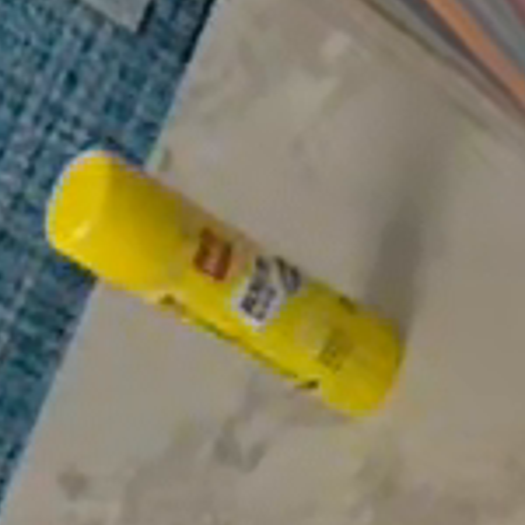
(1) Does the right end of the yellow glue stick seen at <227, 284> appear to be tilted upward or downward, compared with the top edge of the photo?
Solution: down
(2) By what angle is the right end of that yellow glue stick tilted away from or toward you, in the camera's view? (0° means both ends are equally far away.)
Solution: away by 30 degrees
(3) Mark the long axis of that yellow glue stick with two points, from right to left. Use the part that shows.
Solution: <394, 381> and <58, 185>
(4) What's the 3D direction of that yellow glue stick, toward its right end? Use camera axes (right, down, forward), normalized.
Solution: (0.75, 0.42, 0.50)
